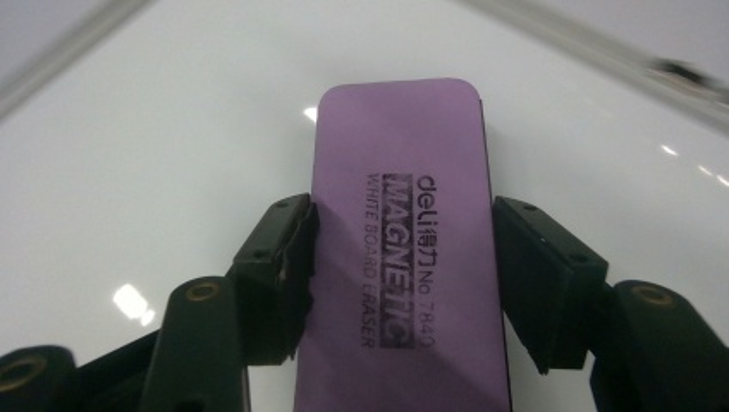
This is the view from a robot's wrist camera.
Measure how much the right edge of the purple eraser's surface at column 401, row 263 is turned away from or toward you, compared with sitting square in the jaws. 6 degrees toward.
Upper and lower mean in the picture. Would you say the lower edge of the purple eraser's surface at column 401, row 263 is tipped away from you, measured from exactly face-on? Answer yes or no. No.
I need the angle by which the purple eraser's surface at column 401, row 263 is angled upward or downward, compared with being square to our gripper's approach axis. 36 degrees up.
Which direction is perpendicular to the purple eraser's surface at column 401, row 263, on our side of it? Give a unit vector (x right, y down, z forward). x=-0.10, y=-0.31, z=-0.95
